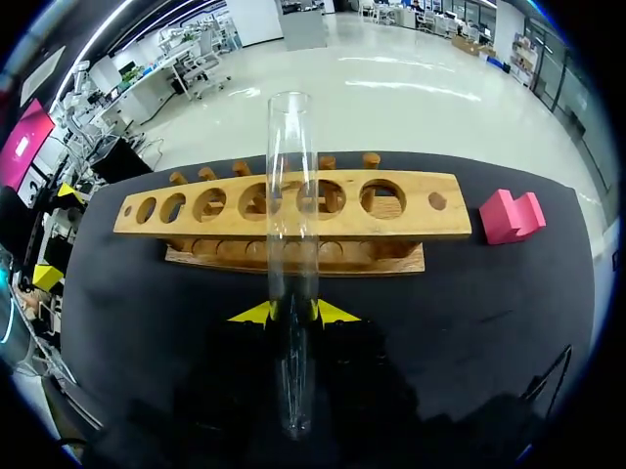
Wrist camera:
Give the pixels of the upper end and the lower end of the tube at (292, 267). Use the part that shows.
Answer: (290, 92) and (298, 439)
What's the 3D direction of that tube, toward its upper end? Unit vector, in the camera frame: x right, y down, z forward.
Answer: [-0.02, -1.00, 0.03]
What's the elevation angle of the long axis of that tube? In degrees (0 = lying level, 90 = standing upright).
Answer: 22°
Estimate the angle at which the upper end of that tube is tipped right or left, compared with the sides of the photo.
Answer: 1° left
